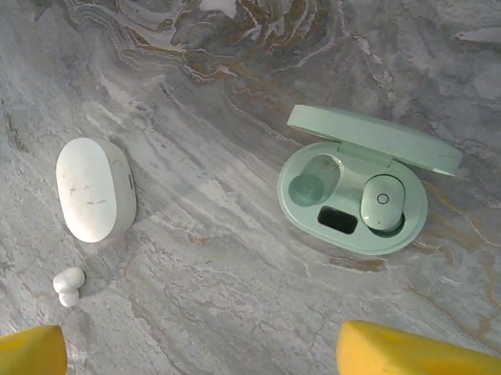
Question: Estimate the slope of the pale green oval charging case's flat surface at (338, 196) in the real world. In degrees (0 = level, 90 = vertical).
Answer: 2°

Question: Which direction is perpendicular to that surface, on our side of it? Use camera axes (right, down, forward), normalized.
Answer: x=-0.30, y=-0.01, z=-0.95

